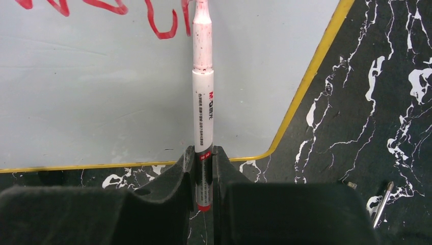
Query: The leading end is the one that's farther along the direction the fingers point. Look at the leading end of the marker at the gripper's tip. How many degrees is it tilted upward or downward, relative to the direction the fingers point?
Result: 71° up
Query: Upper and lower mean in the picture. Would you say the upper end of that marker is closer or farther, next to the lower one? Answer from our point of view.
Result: closer
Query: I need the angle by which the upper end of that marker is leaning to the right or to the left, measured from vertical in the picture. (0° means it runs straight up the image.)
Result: 0°
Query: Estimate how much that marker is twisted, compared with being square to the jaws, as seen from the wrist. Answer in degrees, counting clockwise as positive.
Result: 1
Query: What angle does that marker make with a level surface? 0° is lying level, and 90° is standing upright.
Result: 30°
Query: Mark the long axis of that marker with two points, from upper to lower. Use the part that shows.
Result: [202, 0] and [204, 211]
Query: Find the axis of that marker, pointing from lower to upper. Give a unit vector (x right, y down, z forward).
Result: x=0.02, y=-0.86, z=-0.51
